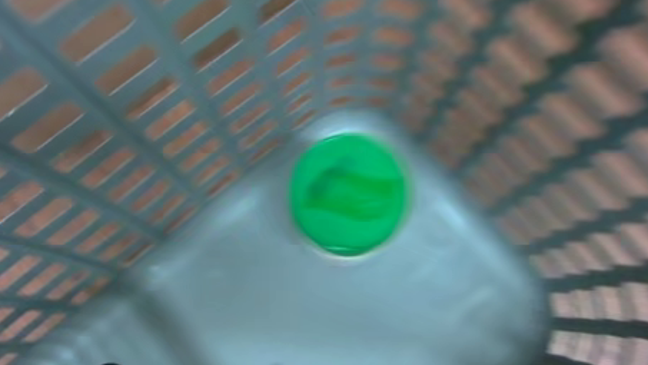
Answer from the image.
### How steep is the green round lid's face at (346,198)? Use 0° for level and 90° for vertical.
19°

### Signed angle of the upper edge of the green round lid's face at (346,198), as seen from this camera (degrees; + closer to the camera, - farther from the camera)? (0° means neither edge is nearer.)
5

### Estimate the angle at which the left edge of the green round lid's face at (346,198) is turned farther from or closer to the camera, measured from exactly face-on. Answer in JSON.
{"direction": "farther", "degrees": 4}

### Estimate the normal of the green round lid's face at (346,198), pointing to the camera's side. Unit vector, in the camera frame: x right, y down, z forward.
[-0.11, 0.05, -0.99]

